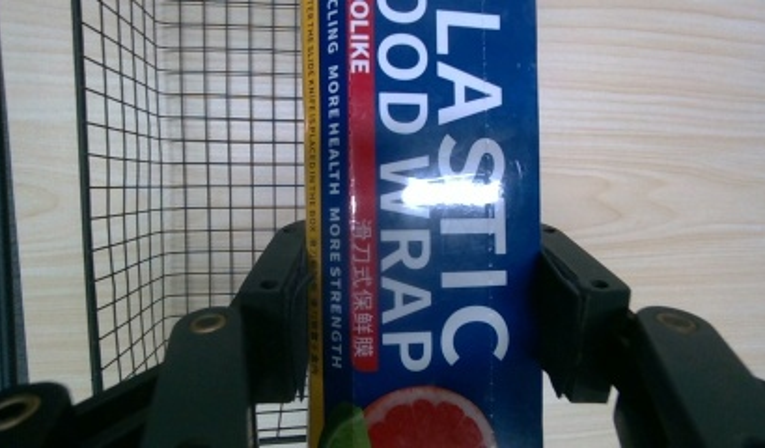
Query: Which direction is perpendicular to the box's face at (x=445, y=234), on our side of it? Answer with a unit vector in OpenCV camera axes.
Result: (0.17, -0.06, -0.98)
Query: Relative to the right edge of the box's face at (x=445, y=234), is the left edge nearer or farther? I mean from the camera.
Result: nearer
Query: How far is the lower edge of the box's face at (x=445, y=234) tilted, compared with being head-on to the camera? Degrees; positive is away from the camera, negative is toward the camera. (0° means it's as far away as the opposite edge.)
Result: -2
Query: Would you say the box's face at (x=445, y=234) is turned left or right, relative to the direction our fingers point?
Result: right
